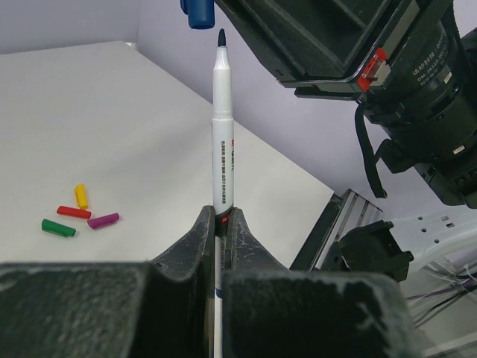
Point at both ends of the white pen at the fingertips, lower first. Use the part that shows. column 220, row 295 and column 224, row 29
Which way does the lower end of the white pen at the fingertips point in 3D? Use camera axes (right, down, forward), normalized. (-0.03, 0.96, 0.28)
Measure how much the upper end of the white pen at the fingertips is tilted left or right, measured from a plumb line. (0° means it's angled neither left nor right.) 25° left
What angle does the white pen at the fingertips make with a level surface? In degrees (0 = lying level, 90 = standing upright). 58°
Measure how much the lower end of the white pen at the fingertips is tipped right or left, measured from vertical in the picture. 1° left
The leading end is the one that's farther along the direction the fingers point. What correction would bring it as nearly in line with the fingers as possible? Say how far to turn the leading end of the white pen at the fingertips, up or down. Turn it 57° down
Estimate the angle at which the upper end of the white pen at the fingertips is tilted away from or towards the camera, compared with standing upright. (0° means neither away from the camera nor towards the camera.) 24° away
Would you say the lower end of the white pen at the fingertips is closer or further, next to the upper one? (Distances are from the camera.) Further
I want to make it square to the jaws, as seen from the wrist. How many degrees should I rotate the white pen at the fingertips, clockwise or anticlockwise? Turn it 3° anticlockwise
